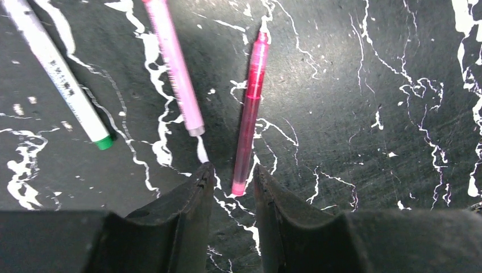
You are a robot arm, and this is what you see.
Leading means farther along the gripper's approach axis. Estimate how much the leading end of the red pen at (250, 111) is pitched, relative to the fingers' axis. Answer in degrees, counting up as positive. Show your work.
Ends: upper (265, 20); lower (236, 196)
Axis, lower to upper (right, down, forward): (0.14, -0.90, -0.41)
Fingers: (-0.01, -0.76, 0.65)
Result: 65
